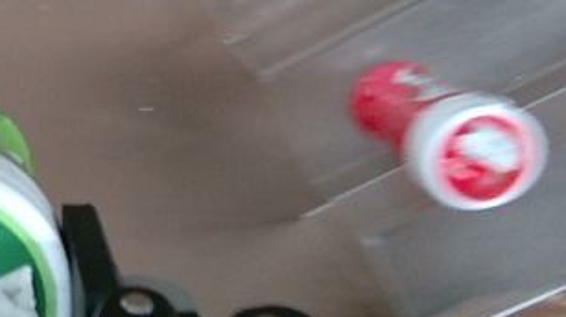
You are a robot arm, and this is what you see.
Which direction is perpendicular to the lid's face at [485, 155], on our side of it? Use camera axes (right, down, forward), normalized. [0.37, 0.39, -0.85]
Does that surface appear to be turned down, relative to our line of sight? yes
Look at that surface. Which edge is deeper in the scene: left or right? right
